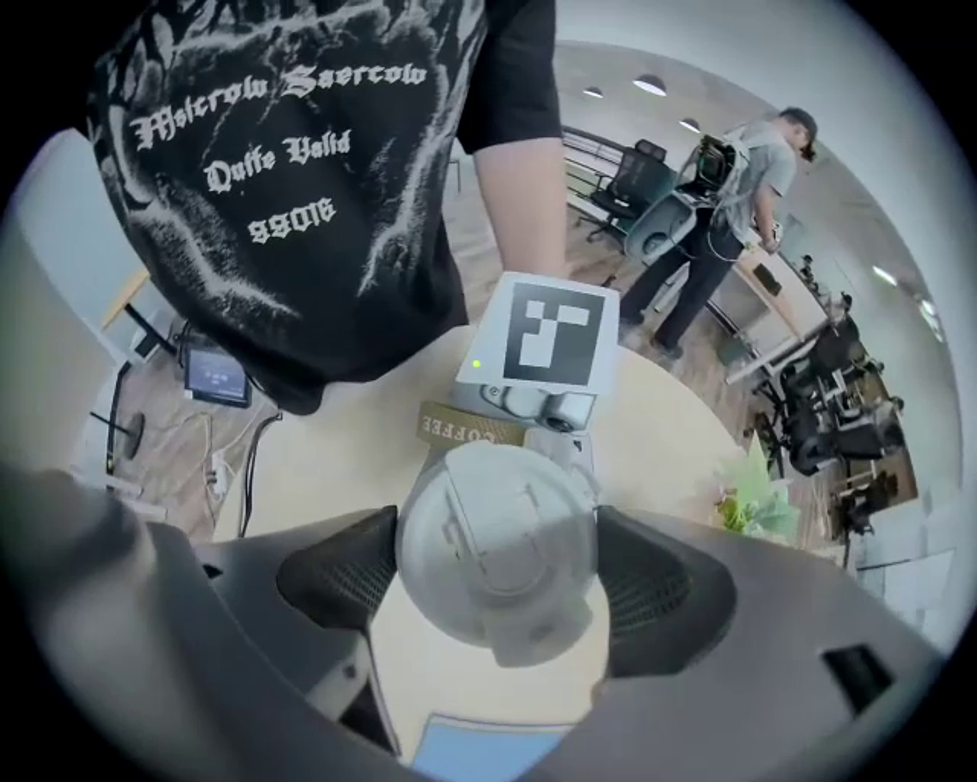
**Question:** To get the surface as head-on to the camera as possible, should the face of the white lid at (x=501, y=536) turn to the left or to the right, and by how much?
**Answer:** turn it 5 deg to the left

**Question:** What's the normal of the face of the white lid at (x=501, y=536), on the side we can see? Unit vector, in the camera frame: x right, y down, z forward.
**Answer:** x=0.03, y=-0.31, z=-0.95

